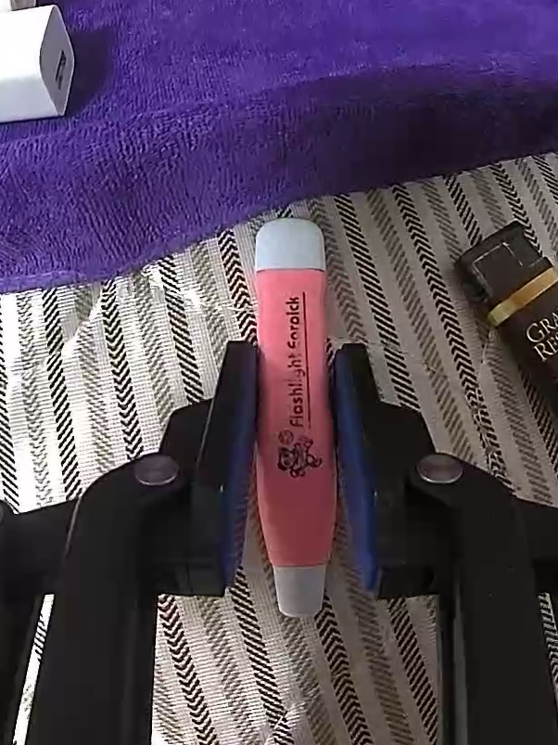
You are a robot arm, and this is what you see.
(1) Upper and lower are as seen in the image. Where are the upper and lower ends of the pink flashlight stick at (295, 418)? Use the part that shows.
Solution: (291, 218) and (300, 616)
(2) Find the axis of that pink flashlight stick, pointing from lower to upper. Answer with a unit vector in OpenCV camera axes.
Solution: x=-0.01, y=-0.99, z=0.16
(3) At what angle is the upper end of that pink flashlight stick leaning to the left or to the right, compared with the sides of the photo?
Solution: 1 deg left
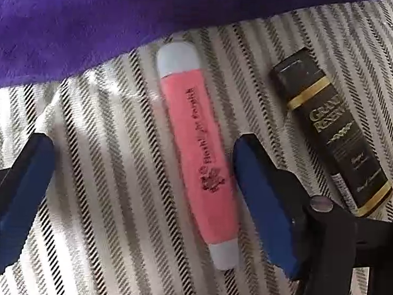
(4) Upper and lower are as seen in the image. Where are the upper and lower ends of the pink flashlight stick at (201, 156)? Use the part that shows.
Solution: (172, 43) and (227, 269)
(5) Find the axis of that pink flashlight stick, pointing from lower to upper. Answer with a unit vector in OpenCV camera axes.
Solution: x=-0.24, y=-0.97, z=0.09
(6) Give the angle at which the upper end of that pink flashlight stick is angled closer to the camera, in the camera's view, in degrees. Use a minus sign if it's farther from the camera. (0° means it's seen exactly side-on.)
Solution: -4
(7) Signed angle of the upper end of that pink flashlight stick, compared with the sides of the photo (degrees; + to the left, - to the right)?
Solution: 14
